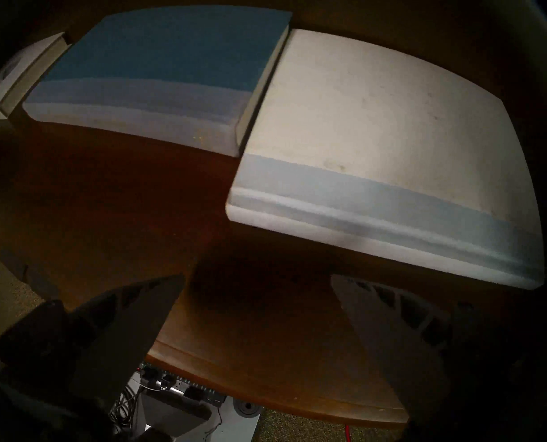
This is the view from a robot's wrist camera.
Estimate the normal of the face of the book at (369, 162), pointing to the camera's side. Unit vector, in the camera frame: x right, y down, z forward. (0.03, -0.34, -0.94)
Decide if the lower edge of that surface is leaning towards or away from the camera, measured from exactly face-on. towards
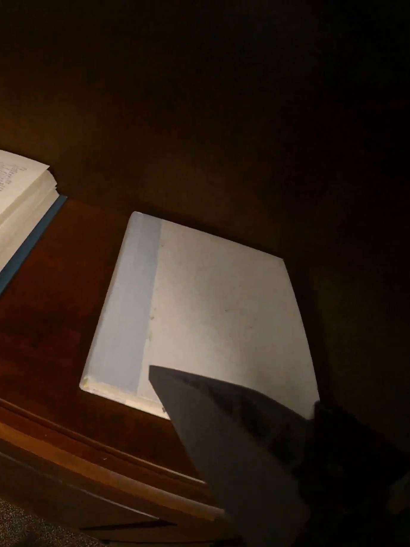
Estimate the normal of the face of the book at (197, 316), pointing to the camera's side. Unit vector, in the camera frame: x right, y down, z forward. (0.42, -0.71, -0.57)
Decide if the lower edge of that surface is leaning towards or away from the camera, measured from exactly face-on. towards
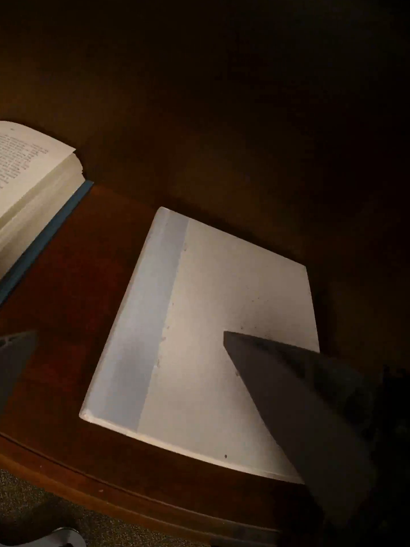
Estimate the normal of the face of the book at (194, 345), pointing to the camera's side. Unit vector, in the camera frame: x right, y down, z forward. (0.42, -0.59, -0.69)
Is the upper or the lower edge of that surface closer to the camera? lower
